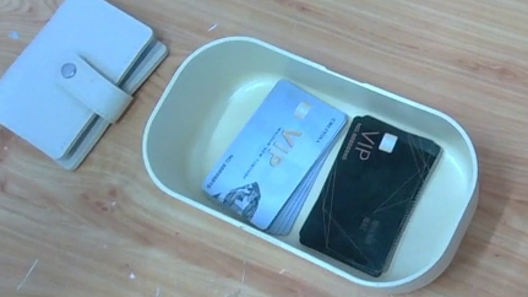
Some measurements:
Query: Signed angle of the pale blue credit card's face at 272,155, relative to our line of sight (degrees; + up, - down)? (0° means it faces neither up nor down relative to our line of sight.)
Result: 24
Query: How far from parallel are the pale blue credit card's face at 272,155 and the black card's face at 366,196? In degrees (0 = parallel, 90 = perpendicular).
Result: 1°
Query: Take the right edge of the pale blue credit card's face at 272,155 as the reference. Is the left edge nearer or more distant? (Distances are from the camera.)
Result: more distant
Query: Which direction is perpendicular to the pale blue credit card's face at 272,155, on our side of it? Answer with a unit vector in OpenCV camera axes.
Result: (-0.42, -0.38, -0.82)
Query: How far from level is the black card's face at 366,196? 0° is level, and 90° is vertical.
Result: 1°
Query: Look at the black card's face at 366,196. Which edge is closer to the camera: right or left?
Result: right
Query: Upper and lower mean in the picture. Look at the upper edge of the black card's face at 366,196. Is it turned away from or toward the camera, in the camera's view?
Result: away
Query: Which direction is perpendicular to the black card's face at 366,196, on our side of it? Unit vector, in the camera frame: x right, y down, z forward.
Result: (-0.41, -0.37, -0.84)
